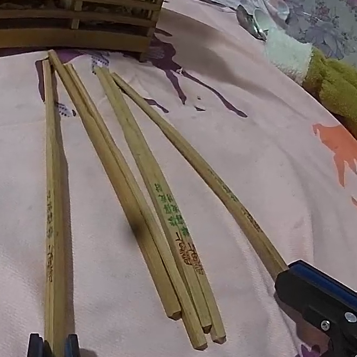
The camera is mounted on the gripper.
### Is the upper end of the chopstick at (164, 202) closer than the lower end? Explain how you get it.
Ends: upper (98, 67); lower (215, 344)
Axis, lower to upper (right, down, forward): [-0.36, -0.76, 0.54]
Result: No

